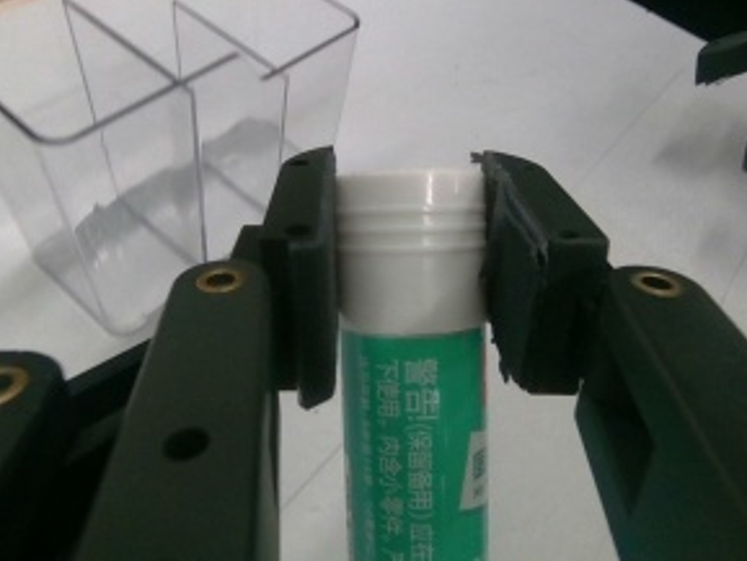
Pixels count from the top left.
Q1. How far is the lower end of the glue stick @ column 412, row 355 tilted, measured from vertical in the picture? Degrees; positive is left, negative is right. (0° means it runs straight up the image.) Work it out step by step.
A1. Ends: lower column 425, row 560; upper column 400, row 172
Result: -4

